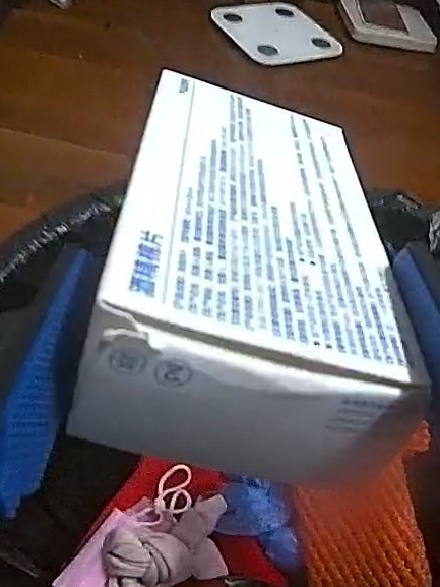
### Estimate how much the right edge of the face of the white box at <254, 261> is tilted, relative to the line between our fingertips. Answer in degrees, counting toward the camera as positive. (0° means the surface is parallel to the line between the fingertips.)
-18

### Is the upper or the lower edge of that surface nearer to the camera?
lower

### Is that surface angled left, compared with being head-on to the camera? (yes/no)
no

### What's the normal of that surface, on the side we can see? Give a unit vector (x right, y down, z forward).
x=0.30, y=-0.71, z=-0.63

